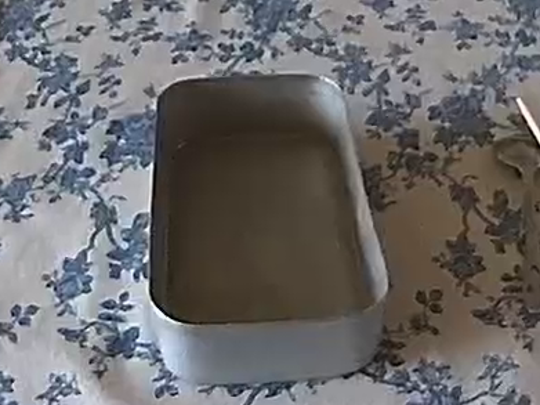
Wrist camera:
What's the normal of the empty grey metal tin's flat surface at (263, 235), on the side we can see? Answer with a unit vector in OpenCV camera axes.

(0.01, -0.70, -0.71)

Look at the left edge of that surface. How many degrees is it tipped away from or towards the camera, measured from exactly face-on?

towards by 1°

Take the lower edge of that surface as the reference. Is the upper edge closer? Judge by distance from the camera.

no

